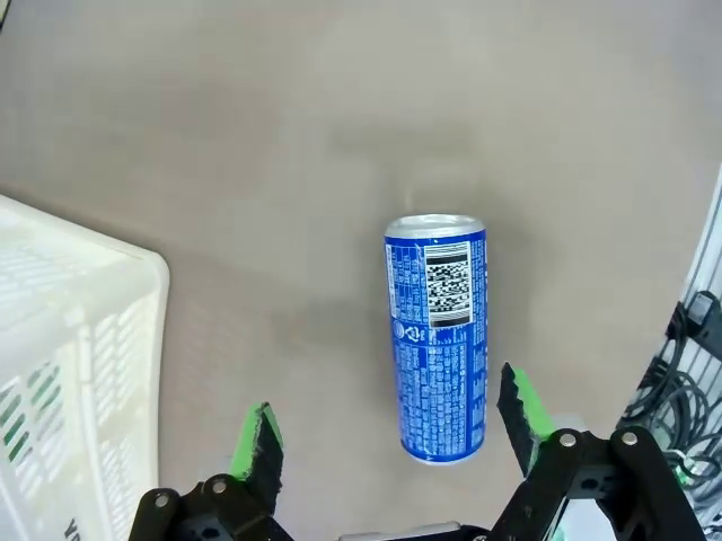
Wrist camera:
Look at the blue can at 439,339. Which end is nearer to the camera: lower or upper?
The upper end.
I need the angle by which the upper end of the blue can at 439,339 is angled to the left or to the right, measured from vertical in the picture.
2 deg to the left.
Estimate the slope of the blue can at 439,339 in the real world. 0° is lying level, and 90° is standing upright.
1 deg.
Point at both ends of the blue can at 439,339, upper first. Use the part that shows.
433,214 and 440,463
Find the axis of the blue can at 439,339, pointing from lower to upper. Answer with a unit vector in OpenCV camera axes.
[-0.09, -0.97, -0.24]
